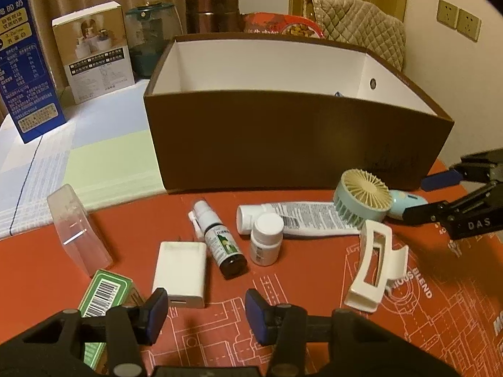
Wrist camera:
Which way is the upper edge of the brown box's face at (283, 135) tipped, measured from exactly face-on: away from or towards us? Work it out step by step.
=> Normal (right, down, forward): (0.10, 0.73, -0.68)
Result: towards
